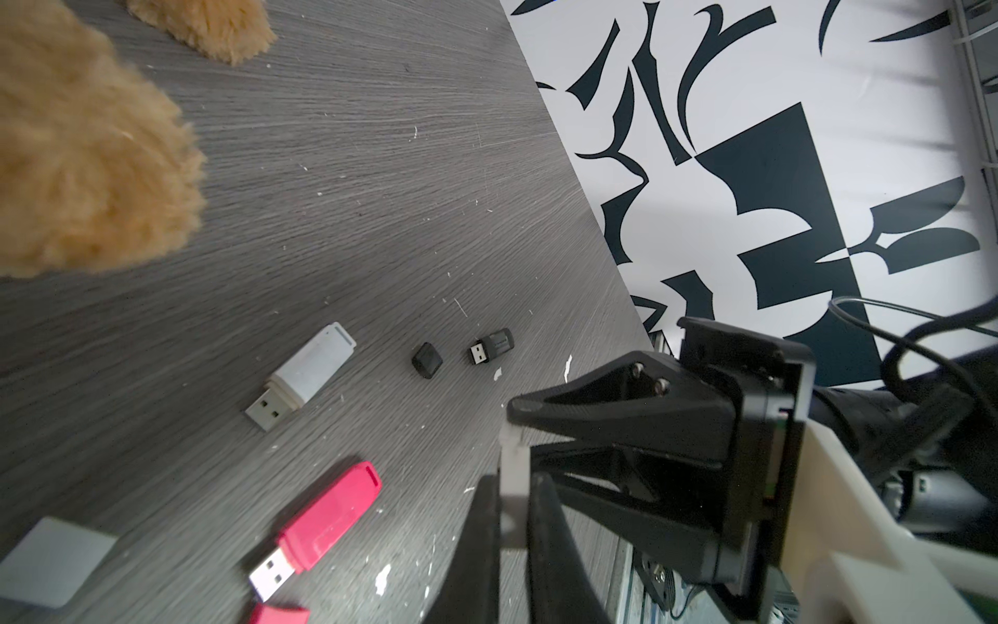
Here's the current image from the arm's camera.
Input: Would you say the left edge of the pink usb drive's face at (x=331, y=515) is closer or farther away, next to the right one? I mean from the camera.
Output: Closer
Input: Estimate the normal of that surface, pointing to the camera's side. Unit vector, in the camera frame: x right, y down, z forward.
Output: x=0.75, y=-0.27, z=-0.61
